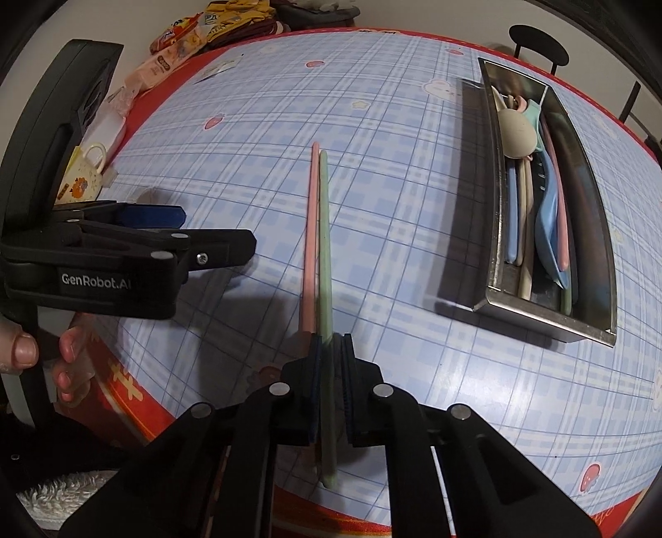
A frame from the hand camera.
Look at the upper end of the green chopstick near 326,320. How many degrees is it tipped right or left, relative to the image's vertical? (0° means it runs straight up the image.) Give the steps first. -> Ends: upper 323,150; lower 330,488
Result: left by 1 degree
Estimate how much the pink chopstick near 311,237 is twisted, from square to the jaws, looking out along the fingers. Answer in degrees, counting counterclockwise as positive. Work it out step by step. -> Ends: upper 316,142; lower 307,333
Axis, lower to upper (right, down, forward): [0.01, -0.93, 0.37]
Fingers: [-0.01, -0.23, 0.97]
Result: 0
